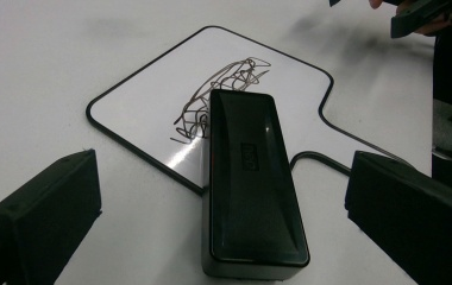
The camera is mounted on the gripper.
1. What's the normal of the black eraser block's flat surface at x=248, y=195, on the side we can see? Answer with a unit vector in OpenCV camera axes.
x=0.20, y=-0.59, z=-0.78
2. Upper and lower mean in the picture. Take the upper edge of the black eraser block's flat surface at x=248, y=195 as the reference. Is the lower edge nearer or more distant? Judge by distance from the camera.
nearer
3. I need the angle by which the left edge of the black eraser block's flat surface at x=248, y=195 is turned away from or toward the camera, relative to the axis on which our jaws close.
7° toward the camera
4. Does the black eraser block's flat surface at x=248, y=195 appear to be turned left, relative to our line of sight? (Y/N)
N
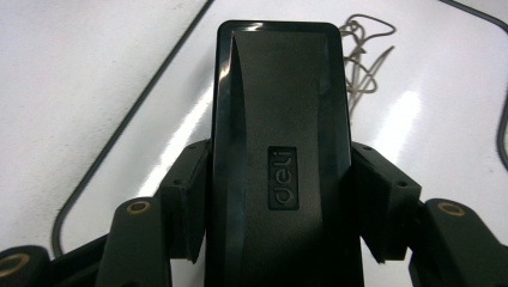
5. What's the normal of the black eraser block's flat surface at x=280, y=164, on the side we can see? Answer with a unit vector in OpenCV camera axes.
x=0.02, y=-0.28, z=-0.96
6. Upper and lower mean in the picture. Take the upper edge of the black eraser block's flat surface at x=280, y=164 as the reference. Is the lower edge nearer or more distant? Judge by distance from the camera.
nearer
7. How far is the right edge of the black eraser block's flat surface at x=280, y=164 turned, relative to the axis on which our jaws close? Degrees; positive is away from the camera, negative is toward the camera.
1
